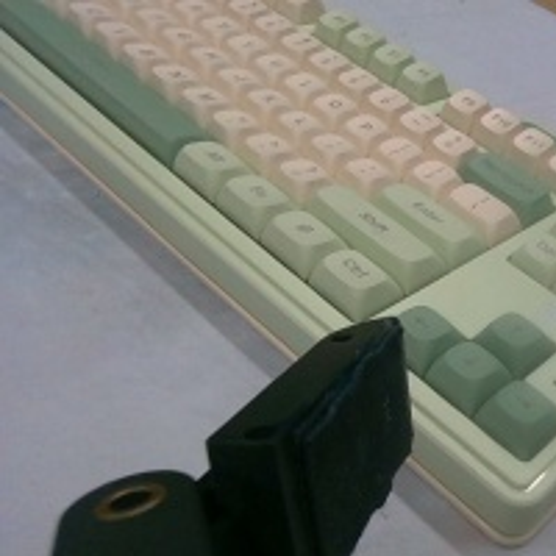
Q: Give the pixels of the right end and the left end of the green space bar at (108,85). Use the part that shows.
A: (192,152) and (1,1)
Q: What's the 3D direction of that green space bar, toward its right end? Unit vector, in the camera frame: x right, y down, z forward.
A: [0.56, 0.52, -0.64]
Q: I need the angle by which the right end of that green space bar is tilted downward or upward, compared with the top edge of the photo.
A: Down by 38°.
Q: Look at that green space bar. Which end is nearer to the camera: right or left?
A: Right.
